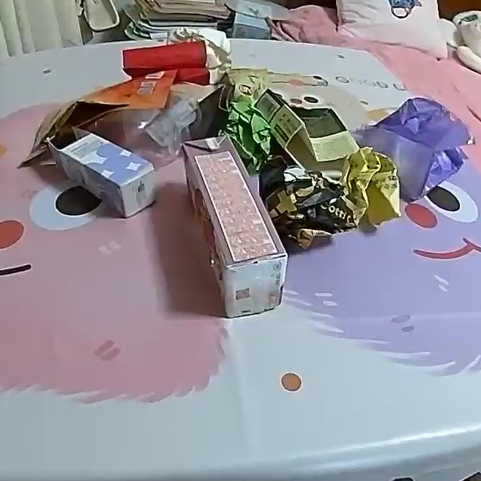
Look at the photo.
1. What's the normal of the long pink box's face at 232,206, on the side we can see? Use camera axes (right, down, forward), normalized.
[-0.02, -0.69, -0.72]
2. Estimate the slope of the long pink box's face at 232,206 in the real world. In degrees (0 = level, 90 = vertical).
7 degrees
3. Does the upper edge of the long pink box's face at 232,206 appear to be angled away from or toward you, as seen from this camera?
away from me
